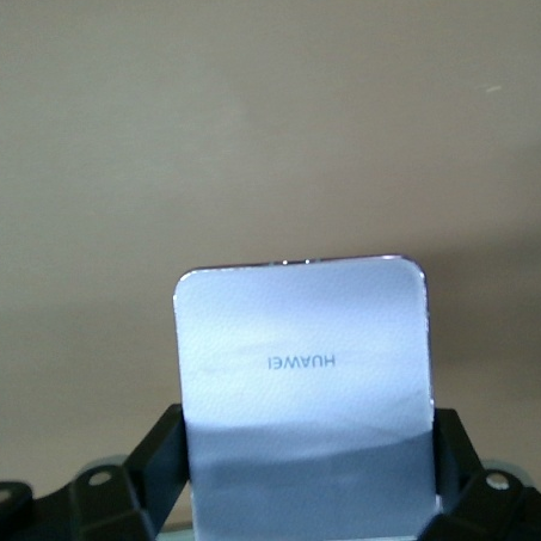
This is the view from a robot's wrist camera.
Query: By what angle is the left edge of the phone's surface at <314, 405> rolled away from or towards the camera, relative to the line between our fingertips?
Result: Away from the camera by 2°
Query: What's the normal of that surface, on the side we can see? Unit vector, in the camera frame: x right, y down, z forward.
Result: (-0.20, 0.03, -0.98)
